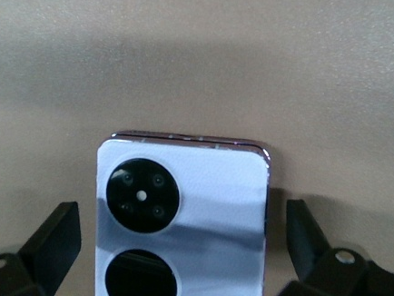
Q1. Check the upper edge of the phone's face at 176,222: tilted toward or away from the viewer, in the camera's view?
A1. toward the viewer

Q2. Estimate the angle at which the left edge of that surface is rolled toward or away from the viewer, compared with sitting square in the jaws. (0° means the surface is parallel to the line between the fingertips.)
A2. 7° away from the viewer

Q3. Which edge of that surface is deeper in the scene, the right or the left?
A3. the left edge

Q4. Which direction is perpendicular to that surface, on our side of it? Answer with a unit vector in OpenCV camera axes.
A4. (-0.14, 0.24, -0.96)

